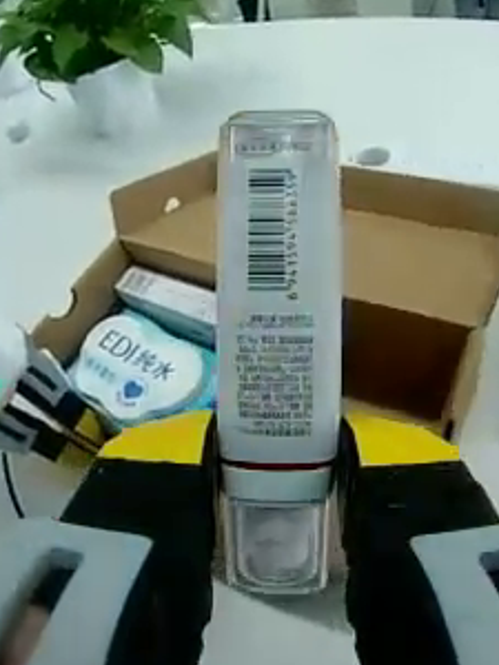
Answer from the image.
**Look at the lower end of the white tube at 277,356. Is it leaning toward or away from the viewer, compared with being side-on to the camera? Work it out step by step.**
Ends: lower 273,597; upper 278,111
Axis, upper to lower (right, down, forward): x=-0.01, y=0.99, z=0.17
Result: away

